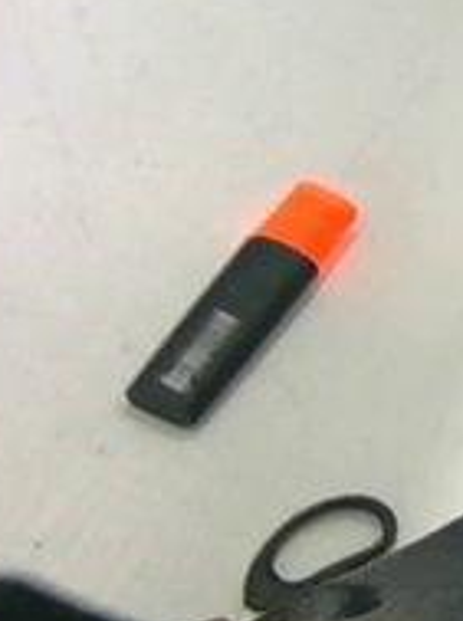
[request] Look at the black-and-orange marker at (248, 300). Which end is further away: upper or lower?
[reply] The upper end.
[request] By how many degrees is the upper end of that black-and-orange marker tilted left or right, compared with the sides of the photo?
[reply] Right by 39 deg.
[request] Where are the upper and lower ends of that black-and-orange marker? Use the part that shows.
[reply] (336, 192) and (153, 416)
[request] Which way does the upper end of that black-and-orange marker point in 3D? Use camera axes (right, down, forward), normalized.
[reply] x=0.51, y=-0.71, z=0.49
